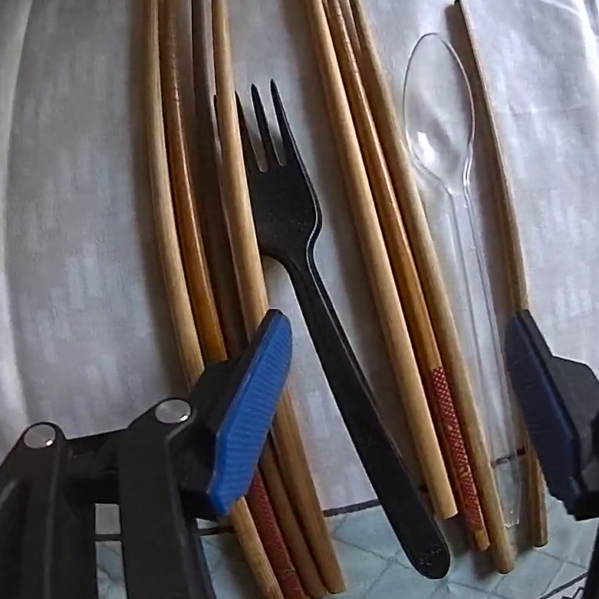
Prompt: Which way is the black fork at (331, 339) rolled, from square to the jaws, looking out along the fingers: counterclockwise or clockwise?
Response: Counterclockwise

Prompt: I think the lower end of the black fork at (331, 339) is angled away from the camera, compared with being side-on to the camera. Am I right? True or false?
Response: True

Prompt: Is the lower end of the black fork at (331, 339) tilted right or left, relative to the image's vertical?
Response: Right

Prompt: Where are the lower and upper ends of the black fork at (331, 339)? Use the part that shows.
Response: (436, 579) and (247, 88)

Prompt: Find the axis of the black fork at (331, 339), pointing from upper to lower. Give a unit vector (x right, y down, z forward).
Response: [0.34, 0.94, 0.08]

